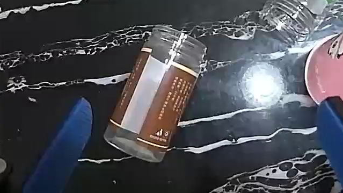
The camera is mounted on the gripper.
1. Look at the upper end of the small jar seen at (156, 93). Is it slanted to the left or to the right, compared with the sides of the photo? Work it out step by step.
Ends: upper (180, 31); lower (132, 155)
Result: Right
